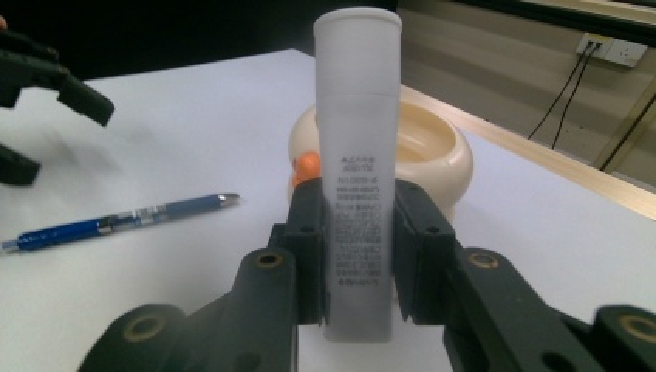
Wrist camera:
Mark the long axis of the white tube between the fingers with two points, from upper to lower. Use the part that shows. (x=359, y=8) and (x=359, y=341)
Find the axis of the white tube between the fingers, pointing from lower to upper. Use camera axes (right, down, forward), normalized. (-0.01, -1.00, -0.09)
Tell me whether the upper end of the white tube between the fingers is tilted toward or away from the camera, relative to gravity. Away
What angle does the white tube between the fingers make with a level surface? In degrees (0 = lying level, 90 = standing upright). 57°
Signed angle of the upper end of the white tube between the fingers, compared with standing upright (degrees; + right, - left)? -12
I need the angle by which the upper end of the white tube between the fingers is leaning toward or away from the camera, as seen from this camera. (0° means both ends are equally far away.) 4° toward
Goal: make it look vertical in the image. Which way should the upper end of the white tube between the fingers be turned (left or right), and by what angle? 0°
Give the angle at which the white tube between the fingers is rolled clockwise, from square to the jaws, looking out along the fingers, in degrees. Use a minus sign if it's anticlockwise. -1
